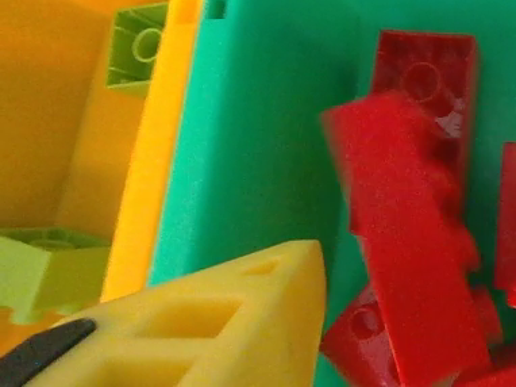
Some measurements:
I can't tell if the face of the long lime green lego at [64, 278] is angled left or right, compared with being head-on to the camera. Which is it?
right
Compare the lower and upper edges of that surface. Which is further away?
lower
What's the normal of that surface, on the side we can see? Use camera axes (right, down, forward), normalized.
[0.77, 0.19, -0.60]
